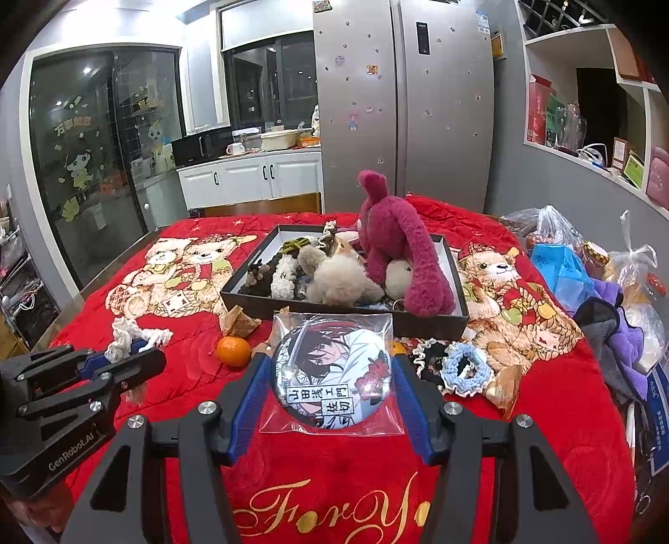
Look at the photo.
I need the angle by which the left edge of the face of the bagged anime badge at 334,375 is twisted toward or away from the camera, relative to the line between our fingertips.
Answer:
2° away from the camera
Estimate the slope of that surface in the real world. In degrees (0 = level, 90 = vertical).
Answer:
21°
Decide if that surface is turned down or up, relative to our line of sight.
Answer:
Up
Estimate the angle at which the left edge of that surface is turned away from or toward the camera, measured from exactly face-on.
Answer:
1° away from the camera
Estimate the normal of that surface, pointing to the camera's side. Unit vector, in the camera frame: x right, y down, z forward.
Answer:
(-0.02, -0.58, -0.82)
